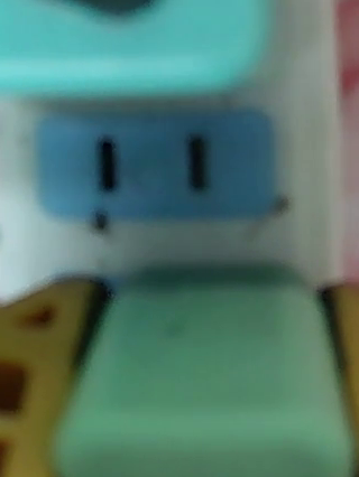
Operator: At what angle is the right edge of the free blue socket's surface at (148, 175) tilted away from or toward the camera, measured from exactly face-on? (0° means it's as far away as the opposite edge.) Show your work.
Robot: Normal (right, down, forward): (-0.11, 0.40, -0.91)
Result: toward by 9 deg
